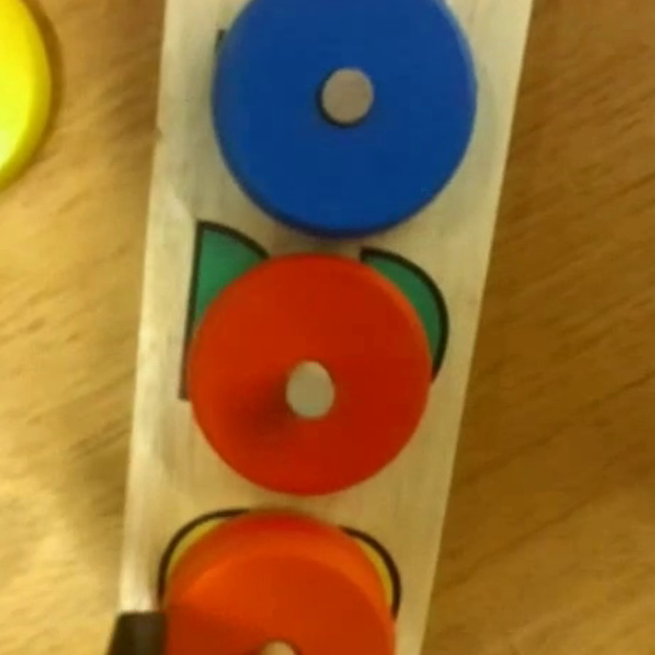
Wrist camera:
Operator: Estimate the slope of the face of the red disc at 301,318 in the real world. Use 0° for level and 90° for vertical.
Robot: 1°
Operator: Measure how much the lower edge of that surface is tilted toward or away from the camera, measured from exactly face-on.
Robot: 7° away
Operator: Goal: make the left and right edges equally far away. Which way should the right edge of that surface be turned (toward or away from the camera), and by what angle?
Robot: turn it 2° toward the camera
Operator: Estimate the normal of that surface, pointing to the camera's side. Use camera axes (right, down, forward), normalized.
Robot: x=0.05, y=0.13, z=-0.99
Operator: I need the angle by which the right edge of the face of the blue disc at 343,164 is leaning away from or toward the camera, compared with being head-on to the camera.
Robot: 4° away
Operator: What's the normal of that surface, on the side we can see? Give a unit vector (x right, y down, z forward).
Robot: x=0.05, y=0.14, z=-0.99
